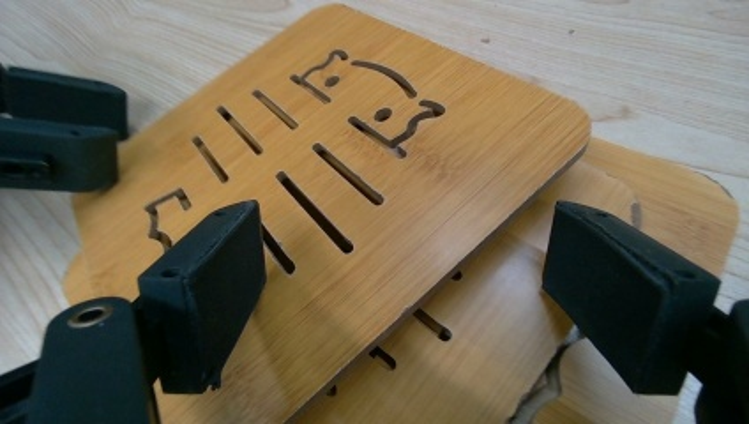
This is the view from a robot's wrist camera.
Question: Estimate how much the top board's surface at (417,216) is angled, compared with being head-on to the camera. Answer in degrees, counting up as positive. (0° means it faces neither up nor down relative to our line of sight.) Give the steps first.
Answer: Normal (right, down, forward): (-0.25, -0.54, -0.80)
Result: 32

